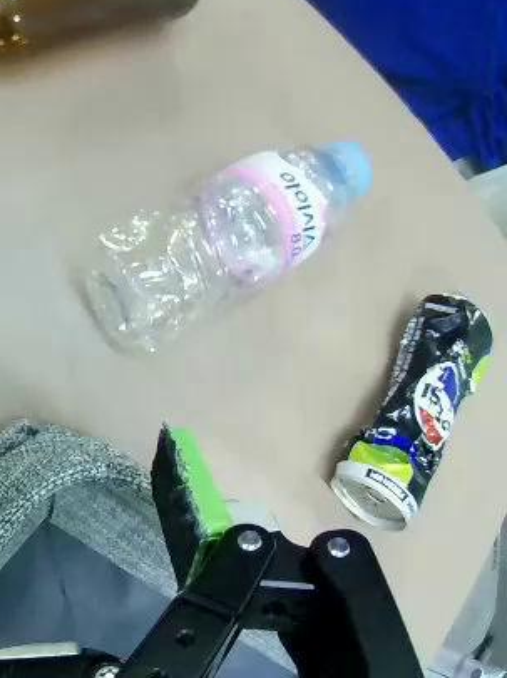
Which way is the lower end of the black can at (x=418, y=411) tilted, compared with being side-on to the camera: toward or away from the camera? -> toward
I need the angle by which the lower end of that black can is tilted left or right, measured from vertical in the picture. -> left by 24°
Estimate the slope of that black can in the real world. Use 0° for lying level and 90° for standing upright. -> 0°
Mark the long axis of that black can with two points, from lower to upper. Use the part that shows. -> (x=364, y=521) and (x=462, y=297)
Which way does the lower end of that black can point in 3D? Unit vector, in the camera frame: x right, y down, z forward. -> (-0.48, 0.77, -0.42)
